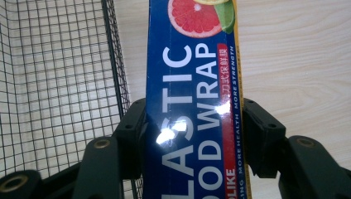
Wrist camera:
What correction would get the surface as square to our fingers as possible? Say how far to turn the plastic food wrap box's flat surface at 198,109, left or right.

turn it 3° right

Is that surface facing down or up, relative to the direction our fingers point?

up

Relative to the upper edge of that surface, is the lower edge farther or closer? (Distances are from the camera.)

closer

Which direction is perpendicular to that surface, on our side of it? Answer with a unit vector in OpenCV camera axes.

(-0.04, -0.21, -0.98)

